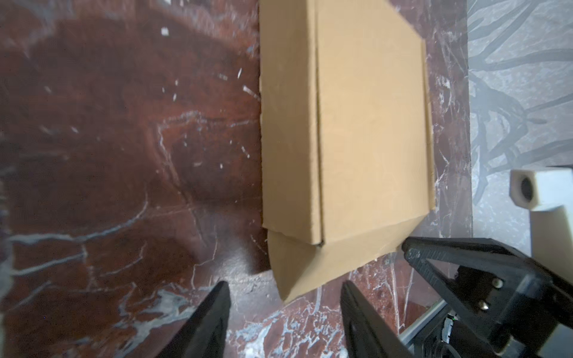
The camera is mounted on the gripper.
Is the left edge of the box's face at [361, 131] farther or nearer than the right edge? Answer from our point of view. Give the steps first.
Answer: Normal (right, down, forward): x=0.61, y=-0.04, z=-0.79
Result: Nearer
